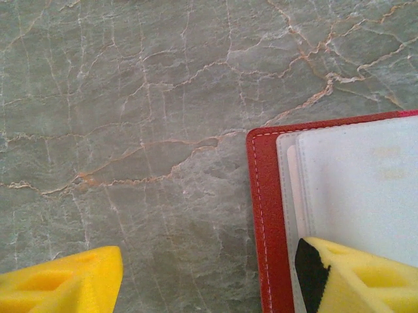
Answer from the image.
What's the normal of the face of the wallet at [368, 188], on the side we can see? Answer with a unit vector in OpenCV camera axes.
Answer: x=-0.37, y=-0.10, z=-0.92
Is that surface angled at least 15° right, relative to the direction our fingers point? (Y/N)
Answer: N
